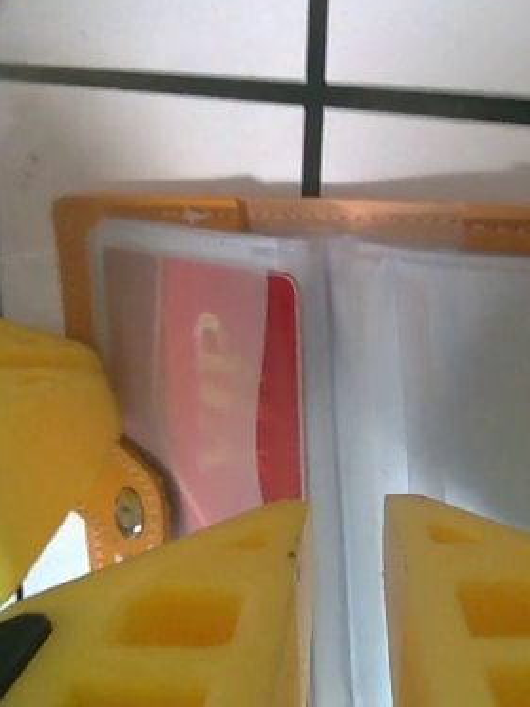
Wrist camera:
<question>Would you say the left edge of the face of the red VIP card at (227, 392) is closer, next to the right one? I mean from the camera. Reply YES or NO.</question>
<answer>NO</answer>
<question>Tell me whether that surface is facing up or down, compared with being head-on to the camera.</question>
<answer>down</answer>
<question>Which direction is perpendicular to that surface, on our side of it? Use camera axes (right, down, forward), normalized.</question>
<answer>(-0.68, 0.23, -0.69)</answer>
